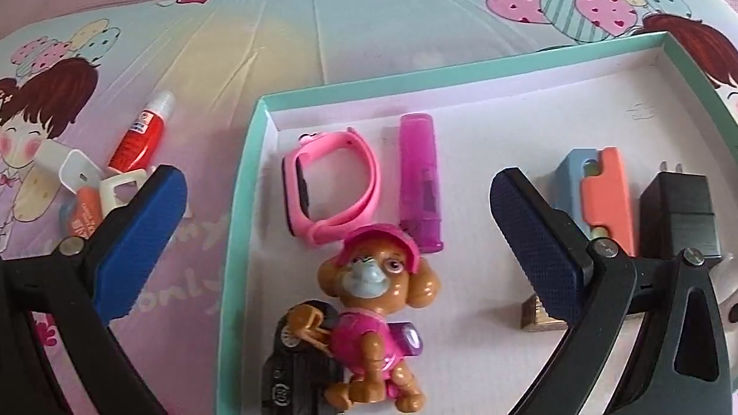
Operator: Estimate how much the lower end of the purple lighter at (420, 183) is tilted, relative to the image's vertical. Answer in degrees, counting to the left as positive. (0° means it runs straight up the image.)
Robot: -3
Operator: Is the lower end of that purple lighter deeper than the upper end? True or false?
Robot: False
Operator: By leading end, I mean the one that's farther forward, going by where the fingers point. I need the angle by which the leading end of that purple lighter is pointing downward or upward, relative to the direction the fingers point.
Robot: 27 degrees up
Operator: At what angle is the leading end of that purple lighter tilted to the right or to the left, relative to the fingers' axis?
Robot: 6 degrees right
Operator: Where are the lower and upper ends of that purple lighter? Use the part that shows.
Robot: (423, 254) and (415, 113)
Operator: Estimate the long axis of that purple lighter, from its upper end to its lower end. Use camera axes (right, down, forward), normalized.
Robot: [-0.03, 0.90, -0.44]
